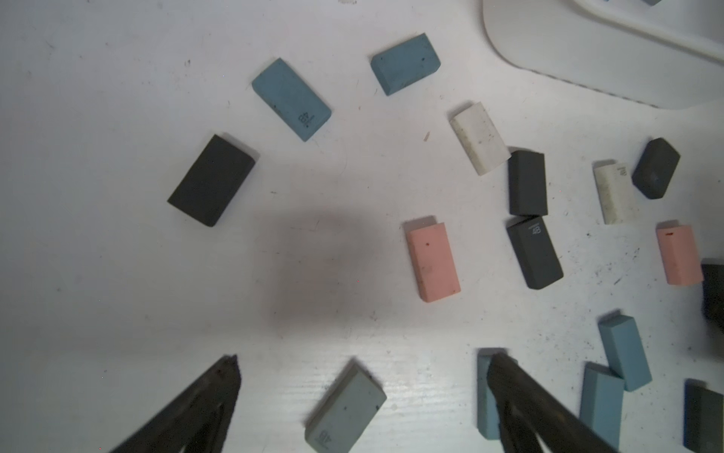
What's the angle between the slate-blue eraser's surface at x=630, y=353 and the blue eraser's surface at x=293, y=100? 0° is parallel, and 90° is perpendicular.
0 degrees

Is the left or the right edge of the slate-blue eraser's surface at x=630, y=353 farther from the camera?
right

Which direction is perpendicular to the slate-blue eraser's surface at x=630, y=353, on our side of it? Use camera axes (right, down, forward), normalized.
(0.18, -0.09, -0.98)

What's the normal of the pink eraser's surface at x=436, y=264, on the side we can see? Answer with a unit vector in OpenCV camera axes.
(0.18, -0.09, -0.98)

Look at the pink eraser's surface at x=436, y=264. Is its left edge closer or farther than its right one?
closer

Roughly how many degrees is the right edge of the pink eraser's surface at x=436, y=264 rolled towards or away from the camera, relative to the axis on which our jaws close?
away by 10 degrees

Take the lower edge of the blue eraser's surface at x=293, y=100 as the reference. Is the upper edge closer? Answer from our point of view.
no

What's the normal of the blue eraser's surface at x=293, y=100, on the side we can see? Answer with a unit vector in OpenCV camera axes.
(0.18, -0.08, -0.98)

